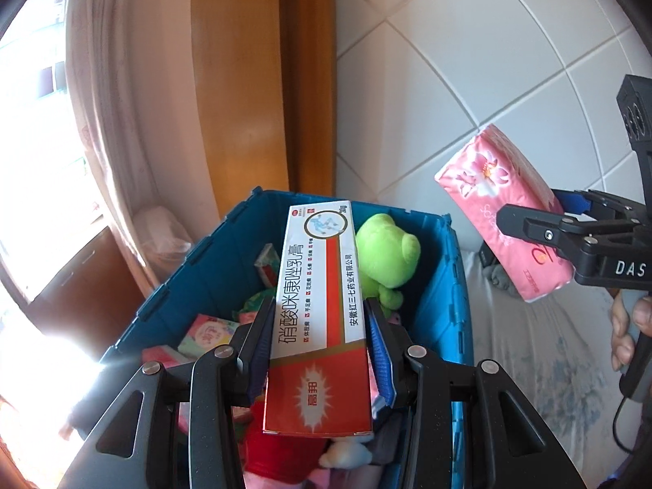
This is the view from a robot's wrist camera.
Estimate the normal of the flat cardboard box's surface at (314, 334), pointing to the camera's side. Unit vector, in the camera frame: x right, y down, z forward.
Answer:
[-0.08, -0.69, -0.72]
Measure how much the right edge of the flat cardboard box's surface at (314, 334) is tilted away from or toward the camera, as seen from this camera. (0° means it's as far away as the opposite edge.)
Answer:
7° toward
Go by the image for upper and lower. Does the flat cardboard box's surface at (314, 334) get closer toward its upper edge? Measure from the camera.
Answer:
no
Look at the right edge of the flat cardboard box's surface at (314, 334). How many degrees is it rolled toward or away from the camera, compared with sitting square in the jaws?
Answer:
6° toward
